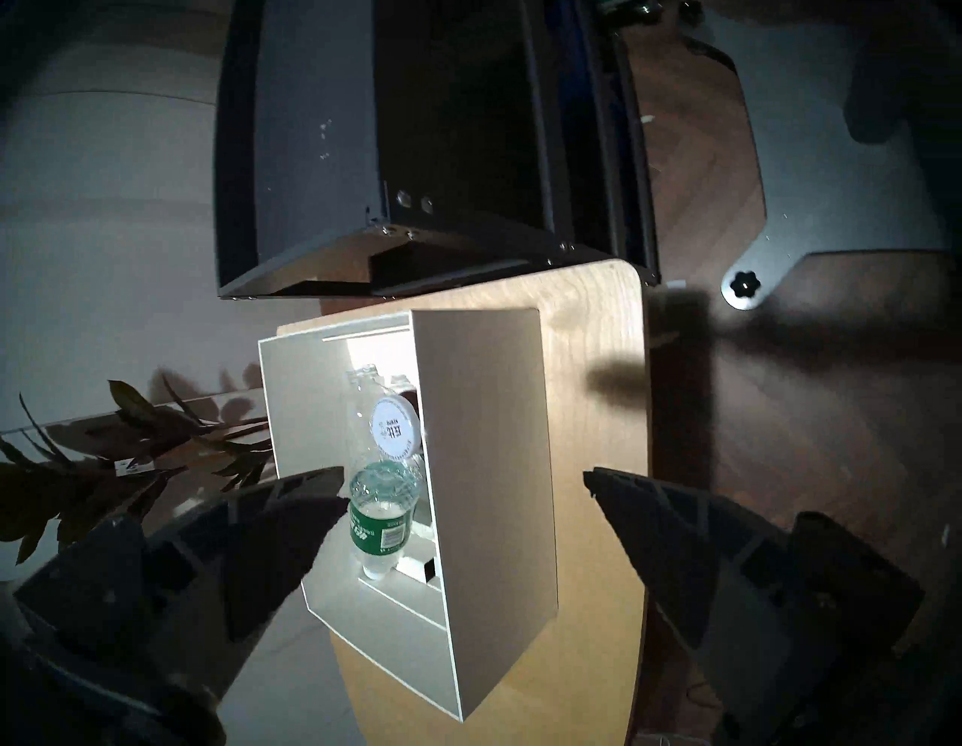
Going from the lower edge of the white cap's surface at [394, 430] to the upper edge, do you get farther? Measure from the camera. no
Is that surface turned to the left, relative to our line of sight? yes
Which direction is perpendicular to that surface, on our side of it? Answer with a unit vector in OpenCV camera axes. (-0.59, 0.12, -0.80)
